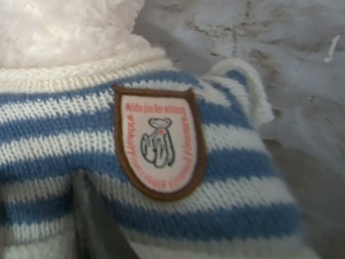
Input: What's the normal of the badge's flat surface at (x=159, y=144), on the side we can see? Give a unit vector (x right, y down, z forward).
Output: [0.43, -0.13, -0.89]
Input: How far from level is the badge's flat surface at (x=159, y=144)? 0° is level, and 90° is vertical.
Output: 13°
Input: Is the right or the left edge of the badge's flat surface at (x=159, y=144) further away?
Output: right
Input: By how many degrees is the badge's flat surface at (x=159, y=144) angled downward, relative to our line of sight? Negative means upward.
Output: -4
